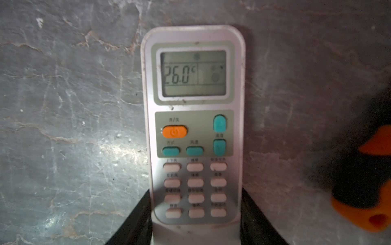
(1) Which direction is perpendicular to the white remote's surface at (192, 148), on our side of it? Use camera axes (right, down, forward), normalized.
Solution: x=0.00, y=0.13, z=-0.99
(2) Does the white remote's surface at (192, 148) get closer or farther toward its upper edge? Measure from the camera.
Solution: Closer.
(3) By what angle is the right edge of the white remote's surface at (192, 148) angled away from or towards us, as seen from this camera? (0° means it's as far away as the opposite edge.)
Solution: Towards by 1°.
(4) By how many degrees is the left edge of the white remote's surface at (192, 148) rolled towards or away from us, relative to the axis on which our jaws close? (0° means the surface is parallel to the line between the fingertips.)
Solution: Away by 1°.
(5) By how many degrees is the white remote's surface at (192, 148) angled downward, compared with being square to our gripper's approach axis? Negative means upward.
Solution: -21
